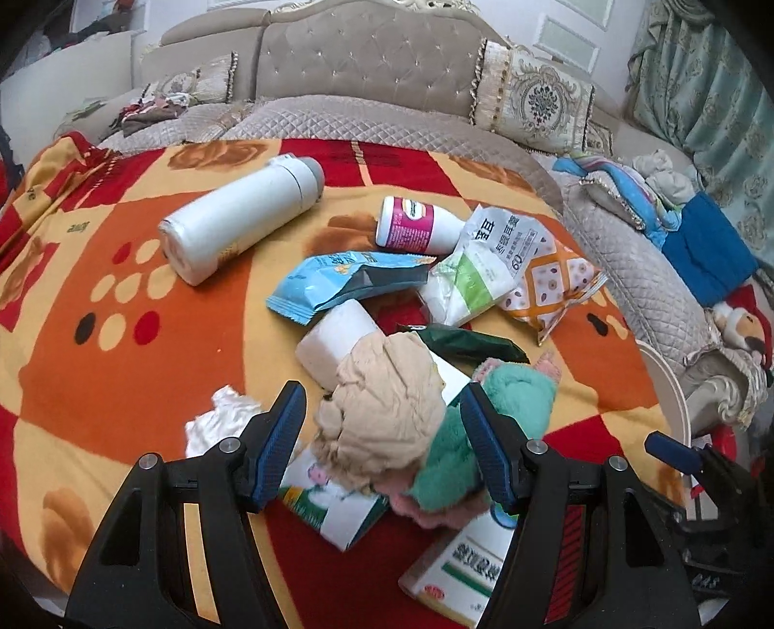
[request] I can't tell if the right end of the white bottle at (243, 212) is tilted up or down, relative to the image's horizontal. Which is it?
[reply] up
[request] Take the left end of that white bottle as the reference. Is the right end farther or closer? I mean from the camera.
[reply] farther
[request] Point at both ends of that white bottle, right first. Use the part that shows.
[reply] (322, 170) and (169, 262)
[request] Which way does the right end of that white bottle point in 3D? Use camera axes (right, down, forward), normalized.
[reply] [0.48, -0.62, 0.62]
